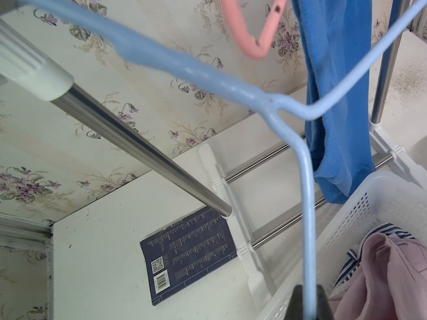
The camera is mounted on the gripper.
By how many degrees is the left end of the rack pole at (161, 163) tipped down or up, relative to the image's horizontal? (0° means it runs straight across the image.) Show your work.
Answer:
Ends: left (63, 91); right (230, 214)
Result: 36 degrees up
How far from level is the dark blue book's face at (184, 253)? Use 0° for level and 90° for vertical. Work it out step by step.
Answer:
Normal (right, down, forward): (-0.45, -0.46, -0.77)
Up: (-0.46, -0.49, -0.74)
Result: 3 degrees
